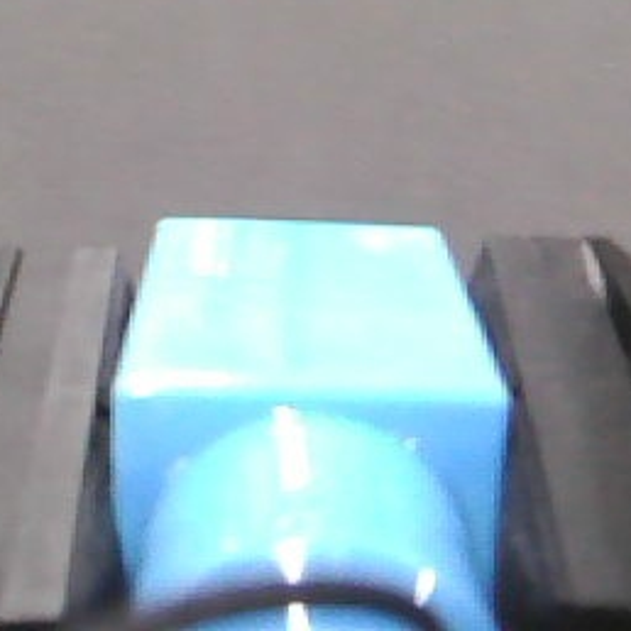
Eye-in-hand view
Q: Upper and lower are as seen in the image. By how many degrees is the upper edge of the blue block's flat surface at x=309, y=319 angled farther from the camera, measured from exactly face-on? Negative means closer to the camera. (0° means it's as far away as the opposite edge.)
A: 57
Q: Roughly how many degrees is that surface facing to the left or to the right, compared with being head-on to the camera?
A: To the right by 3 deg.
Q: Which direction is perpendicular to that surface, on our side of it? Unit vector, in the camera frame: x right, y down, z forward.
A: [0.03, -0.84, -0.54]
